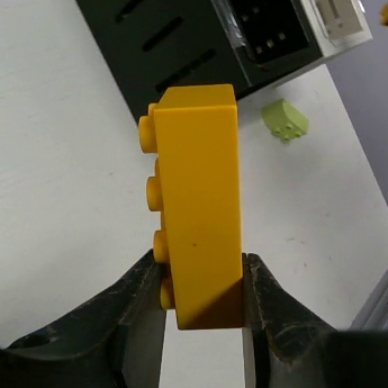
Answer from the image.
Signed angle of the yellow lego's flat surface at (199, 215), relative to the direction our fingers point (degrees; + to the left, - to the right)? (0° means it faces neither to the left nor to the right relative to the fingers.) -2
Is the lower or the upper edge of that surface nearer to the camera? the upper edge
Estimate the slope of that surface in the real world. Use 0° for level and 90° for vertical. 53°
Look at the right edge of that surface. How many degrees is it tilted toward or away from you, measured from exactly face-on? toward me by 1°
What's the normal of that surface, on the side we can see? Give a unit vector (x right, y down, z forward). [-0.03, 0.37, -0.93]
